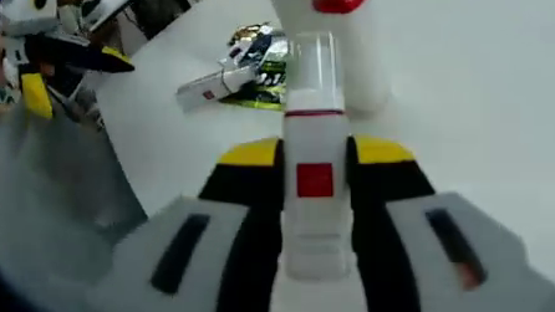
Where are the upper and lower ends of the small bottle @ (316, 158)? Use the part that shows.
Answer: (315, 32) and (319, 280)
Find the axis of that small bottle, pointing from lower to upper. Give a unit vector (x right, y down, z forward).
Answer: (0.01, -1.00, -0.07)
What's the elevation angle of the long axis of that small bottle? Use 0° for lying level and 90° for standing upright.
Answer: 31 degrees
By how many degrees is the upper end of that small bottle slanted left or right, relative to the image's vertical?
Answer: 1 degree left
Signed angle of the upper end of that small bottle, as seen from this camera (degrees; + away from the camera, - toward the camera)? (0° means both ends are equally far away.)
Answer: -6
